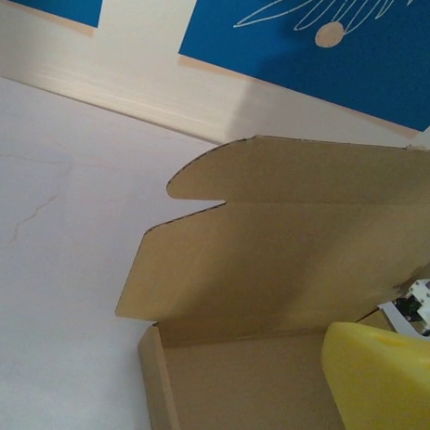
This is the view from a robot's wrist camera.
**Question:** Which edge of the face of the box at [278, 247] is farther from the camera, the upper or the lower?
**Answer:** lower

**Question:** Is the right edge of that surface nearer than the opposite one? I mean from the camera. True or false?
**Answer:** false

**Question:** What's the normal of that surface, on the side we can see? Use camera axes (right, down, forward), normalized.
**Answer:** x=0.29, y=0.74, z=-0.60

